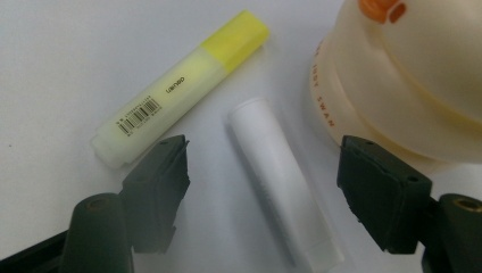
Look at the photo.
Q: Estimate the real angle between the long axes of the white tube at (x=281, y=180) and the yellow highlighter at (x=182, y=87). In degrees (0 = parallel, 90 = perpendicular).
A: 67°
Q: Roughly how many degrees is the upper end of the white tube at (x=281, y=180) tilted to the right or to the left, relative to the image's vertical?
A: To the left by 26°
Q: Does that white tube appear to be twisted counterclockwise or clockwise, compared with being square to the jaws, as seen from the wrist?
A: Counterclockwise
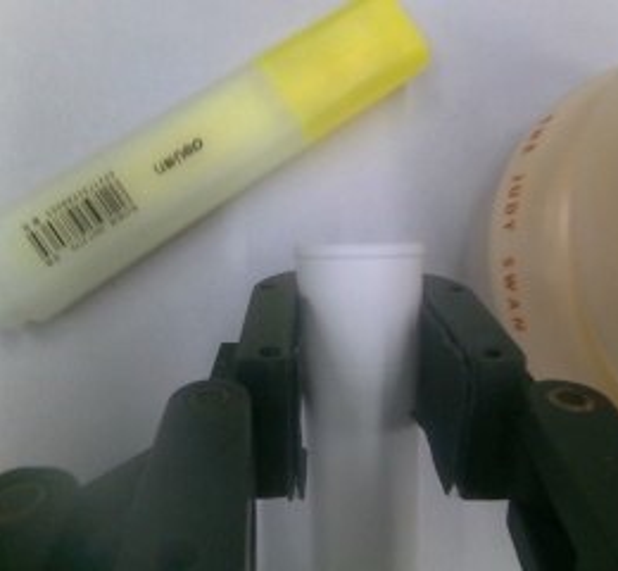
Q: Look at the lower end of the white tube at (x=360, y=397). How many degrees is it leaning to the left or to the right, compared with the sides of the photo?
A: To the right by 3°
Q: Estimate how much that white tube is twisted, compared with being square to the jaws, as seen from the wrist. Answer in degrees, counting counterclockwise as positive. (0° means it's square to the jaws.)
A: 4
